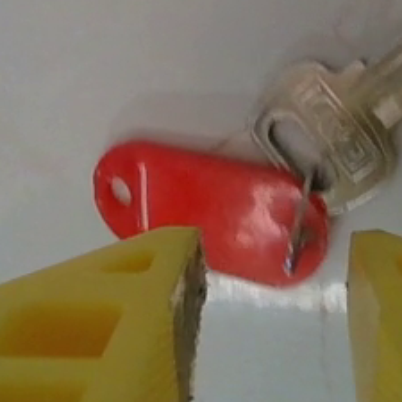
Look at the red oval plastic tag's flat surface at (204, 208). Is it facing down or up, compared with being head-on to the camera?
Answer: down
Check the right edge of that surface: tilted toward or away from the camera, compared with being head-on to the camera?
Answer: toward the camera
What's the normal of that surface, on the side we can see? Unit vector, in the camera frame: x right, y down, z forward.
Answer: (-0.48, 0.35, -0.81)
